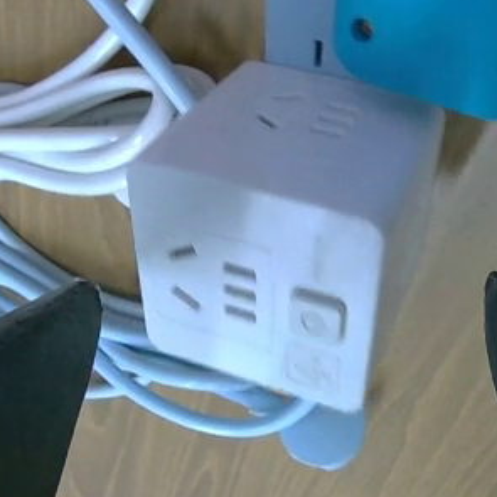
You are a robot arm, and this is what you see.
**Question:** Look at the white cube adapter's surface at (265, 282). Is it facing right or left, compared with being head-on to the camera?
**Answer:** left

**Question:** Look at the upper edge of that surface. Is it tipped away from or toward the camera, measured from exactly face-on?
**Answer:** toward the camera

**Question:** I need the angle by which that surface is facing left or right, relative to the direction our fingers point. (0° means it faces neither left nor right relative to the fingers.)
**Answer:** left by 20°

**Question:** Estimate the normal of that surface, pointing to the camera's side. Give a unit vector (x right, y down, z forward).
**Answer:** [-0.41, 0.55, -0.73]

